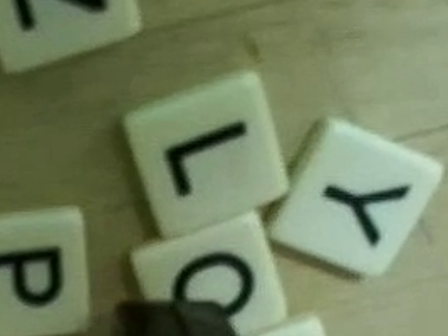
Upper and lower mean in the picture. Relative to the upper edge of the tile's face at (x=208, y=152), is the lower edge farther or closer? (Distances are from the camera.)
Farther
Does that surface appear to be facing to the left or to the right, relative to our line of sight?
Right
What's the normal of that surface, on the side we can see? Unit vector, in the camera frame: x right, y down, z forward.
(0.26, 0.32, -0.91)
